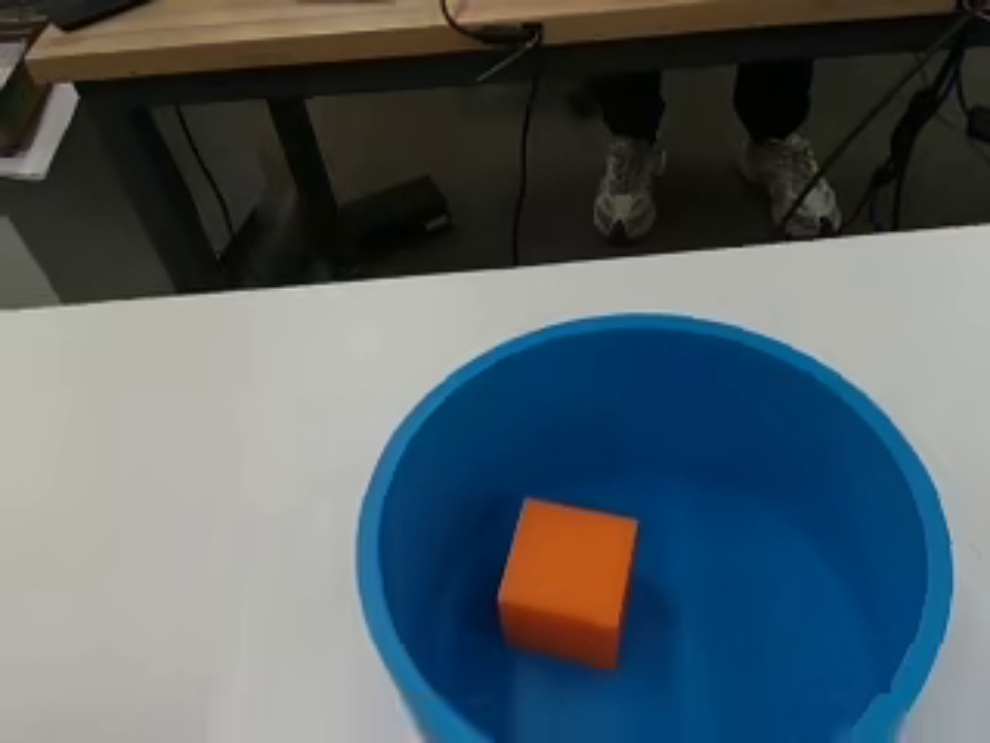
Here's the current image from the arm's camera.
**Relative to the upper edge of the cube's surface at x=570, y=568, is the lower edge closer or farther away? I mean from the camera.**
Closer.

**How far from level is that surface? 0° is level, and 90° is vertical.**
2°.

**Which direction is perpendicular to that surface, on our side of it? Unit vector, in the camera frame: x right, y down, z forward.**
x=-0.13, y=-0.63, z=-0.77

